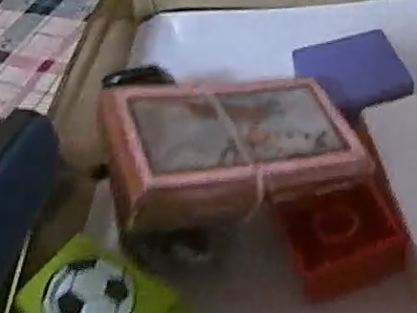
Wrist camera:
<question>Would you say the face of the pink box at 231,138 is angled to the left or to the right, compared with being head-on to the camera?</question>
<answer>right</answer>
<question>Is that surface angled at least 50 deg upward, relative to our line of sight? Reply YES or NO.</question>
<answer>NO</answer>
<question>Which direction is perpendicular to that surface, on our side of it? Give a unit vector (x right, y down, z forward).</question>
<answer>(0.23, -0.48, -0.84)</answer>
